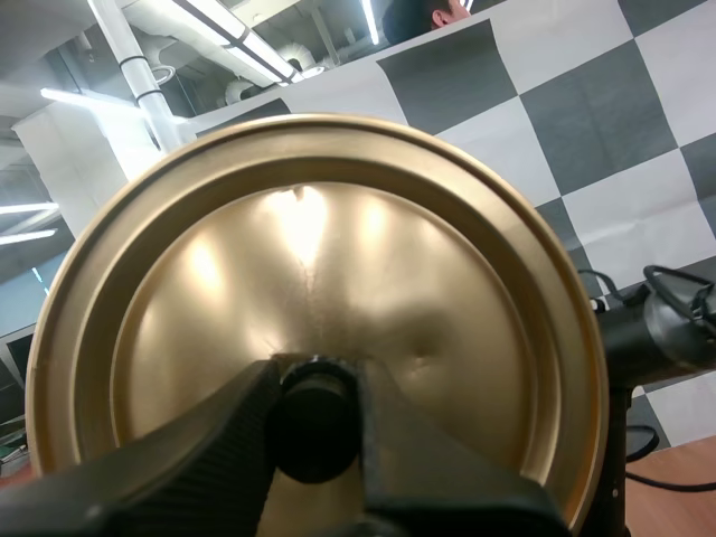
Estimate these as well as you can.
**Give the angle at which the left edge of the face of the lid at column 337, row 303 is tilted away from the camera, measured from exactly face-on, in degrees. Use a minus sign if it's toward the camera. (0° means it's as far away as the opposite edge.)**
3

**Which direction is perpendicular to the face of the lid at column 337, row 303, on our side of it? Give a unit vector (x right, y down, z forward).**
x=0.00, y=-0.09, z=-1.00

